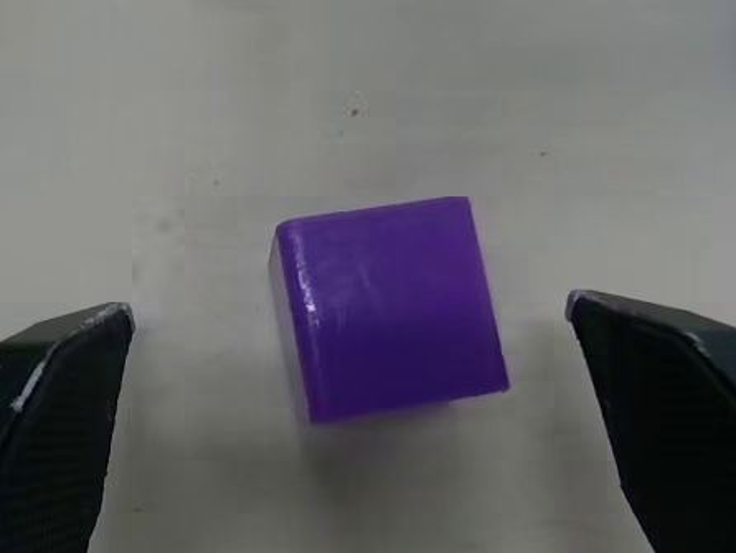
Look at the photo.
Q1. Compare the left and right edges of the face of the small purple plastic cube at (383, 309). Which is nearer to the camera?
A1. The left edge

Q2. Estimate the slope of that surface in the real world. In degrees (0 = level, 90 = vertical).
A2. 3°

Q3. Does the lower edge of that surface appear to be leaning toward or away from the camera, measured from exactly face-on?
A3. Toward the camera

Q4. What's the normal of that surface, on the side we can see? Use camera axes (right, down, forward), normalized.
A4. (0.14, -0.22, -0.97)

